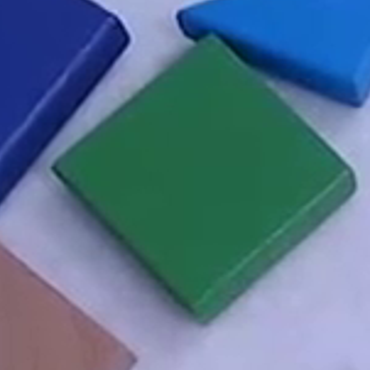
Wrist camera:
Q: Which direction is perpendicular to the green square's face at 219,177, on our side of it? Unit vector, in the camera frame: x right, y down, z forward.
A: [-0.25, -0.41, -0.88]
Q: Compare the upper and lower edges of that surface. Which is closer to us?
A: The lower edge.
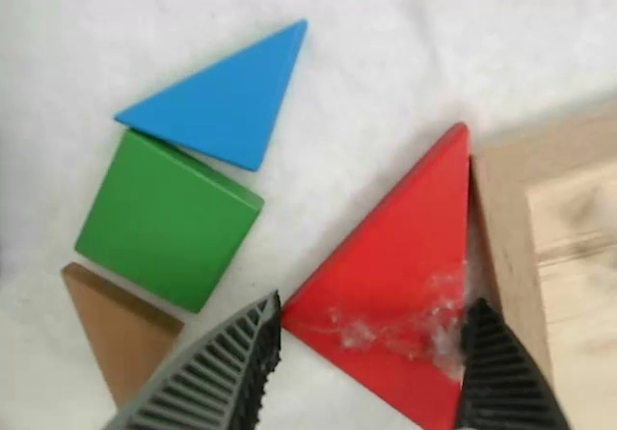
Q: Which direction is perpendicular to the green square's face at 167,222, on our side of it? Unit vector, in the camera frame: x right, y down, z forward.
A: [-0.03, 0.34, -0.94]
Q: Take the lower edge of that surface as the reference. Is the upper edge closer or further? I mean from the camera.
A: Closer.
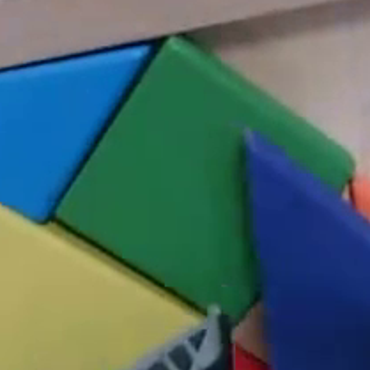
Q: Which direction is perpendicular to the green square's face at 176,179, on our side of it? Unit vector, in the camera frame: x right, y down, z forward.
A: [-0.08, 0.27, -0.96]
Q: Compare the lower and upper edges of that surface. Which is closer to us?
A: The upper edge.
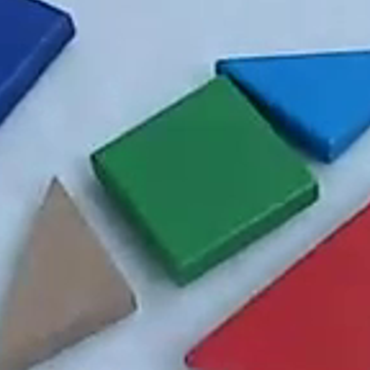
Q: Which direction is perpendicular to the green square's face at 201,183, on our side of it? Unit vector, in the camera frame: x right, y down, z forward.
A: [-0.15, -0.45, -0.88]
